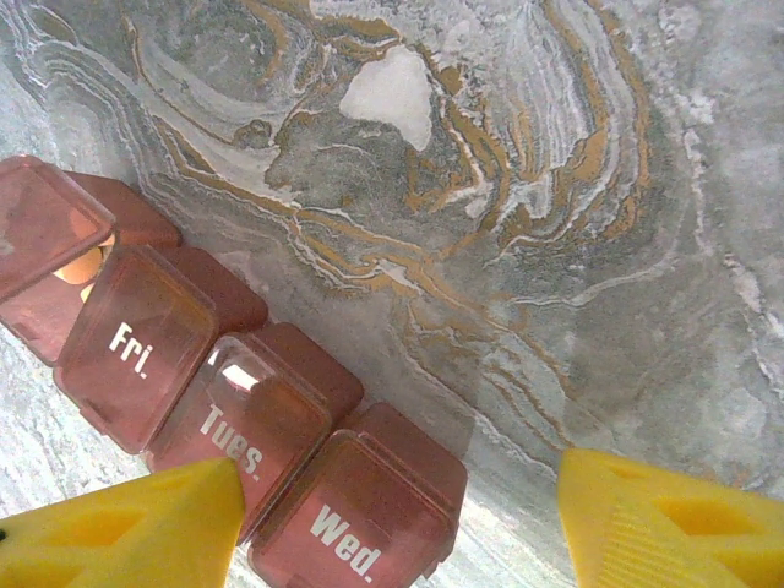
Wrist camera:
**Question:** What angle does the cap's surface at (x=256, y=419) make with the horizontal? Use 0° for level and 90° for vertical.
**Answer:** 9°.

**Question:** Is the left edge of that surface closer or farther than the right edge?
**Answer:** Farther.

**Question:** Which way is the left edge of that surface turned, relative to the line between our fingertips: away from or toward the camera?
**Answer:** Away from the camera.

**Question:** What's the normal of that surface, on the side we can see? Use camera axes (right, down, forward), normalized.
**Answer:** (-0.17, -0.01, -0.98)

